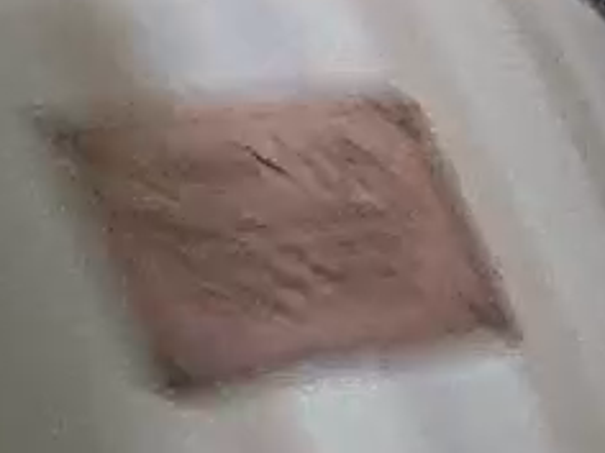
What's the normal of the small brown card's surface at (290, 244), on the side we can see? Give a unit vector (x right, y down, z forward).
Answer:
(0.49, -0.45, -0.74)
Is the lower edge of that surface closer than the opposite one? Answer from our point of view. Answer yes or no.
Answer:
yes
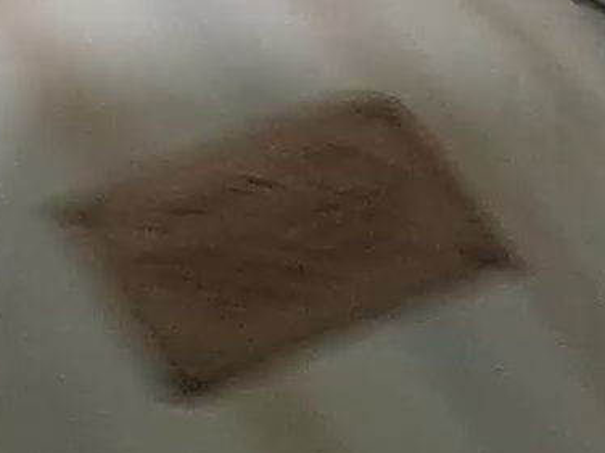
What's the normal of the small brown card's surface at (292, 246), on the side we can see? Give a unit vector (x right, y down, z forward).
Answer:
(0.14, -0.55, -0.82)
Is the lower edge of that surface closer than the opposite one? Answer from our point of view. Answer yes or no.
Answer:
yes
